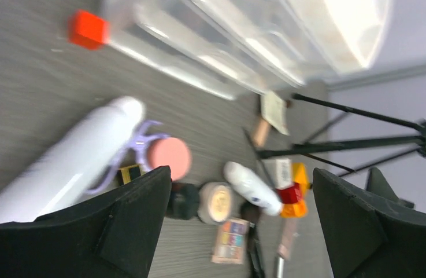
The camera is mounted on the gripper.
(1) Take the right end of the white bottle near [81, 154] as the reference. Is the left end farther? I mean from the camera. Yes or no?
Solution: no
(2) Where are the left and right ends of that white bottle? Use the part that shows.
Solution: [8, 227] and [137, 98]
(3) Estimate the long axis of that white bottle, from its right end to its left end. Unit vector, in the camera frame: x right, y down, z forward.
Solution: [-0.42, 0.71, -0.57]
